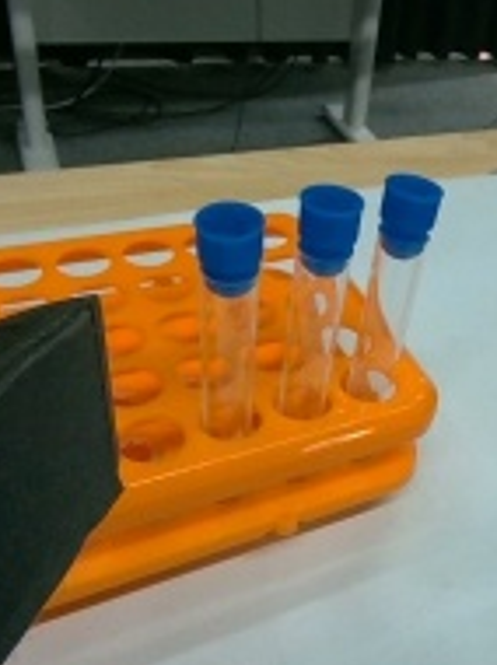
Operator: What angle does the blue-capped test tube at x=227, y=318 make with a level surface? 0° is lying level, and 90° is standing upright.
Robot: 85 deg
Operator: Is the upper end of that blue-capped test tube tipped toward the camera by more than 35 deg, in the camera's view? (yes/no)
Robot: Yes
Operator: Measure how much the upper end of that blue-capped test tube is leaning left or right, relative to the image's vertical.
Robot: Right by 2 deg
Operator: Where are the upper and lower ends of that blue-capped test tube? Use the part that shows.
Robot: x=231, y=201 and x=224, y=436
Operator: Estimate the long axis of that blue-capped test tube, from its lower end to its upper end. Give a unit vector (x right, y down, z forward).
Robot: (0.04, -0.71, -0.70)
